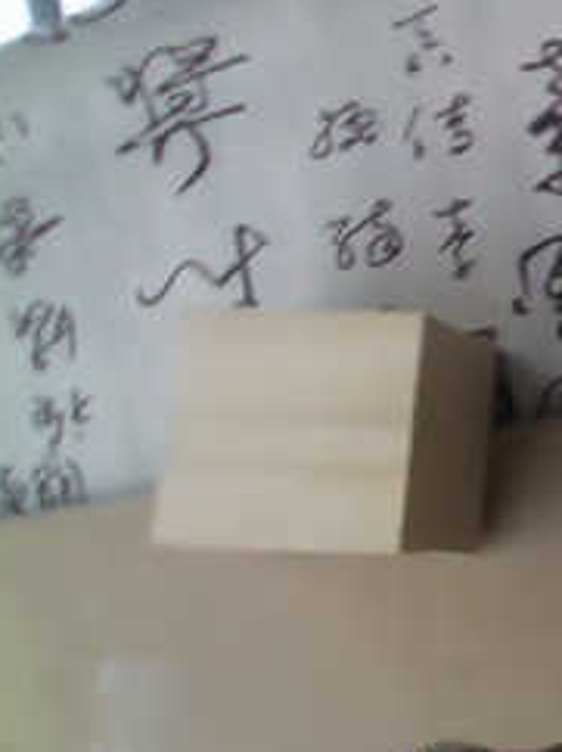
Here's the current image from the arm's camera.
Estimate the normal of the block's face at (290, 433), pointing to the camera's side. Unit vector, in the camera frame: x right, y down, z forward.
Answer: (-0.42, -0.11, -0.90)
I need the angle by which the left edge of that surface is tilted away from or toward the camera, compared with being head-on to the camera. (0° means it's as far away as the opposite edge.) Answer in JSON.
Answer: {"direction": "away", "degrees": 25}
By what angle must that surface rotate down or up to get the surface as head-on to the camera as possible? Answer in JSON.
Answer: {"turn": "down", "degrees": 5}
